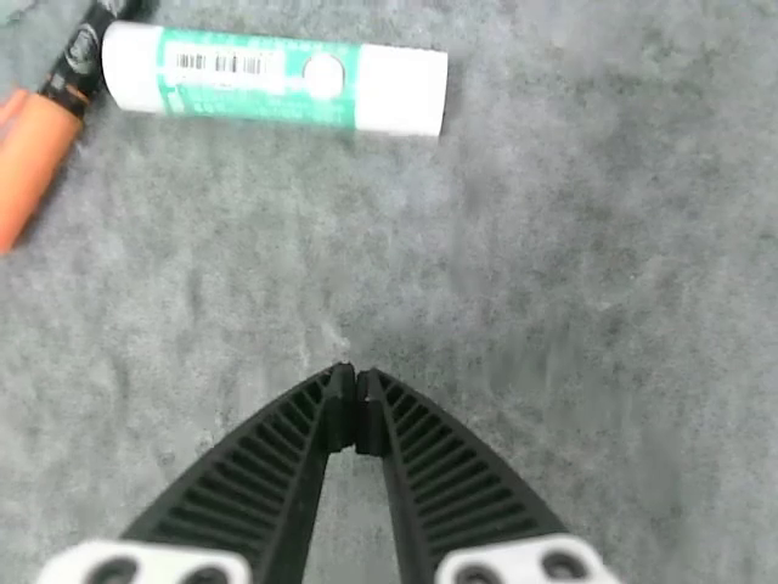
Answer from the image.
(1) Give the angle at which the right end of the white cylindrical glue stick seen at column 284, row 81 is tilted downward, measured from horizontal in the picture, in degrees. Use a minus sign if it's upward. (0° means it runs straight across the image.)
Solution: 5
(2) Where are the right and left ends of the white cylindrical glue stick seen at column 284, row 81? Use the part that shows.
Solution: column 445, row 96 and column 102, row 64
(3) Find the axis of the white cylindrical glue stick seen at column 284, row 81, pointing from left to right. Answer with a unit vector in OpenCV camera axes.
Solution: [1.00, 0.09, -0.03]
